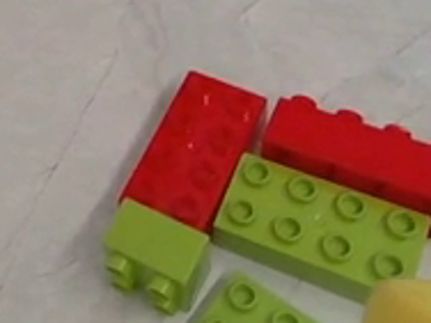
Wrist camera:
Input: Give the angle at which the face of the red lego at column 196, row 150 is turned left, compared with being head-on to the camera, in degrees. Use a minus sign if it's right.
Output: 0
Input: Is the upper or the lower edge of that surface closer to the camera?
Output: lower
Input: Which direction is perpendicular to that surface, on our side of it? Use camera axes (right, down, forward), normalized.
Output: [0.02, -0.43, -0.90]
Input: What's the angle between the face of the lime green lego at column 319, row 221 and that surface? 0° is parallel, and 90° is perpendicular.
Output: 2°
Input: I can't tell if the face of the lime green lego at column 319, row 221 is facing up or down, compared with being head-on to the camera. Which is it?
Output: up
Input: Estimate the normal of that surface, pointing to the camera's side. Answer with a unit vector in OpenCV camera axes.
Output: [-0.01, -0.41, -0.91]
